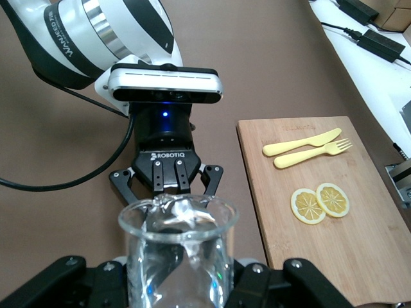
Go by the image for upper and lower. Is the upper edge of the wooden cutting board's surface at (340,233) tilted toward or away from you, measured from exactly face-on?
away from me
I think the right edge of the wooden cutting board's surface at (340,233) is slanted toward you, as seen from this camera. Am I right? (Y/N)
N
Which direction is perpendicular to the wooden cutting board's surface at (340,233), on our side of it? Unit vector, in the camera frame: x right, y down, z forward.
x=0.10, y=-0.50, z=-0.86
